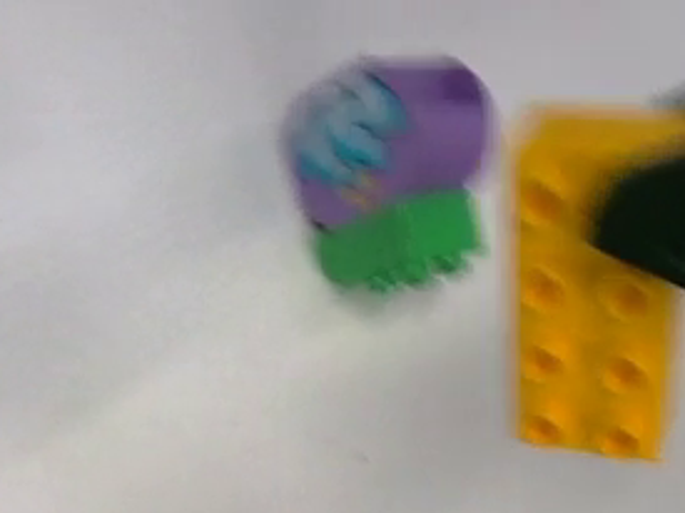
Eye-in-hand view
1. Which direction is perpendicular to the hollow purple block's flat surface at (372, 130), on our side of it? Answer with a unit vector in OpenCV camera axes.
[-0.78, 0.14, -0.61]
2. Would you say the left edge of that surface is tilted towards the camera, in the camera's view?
nope
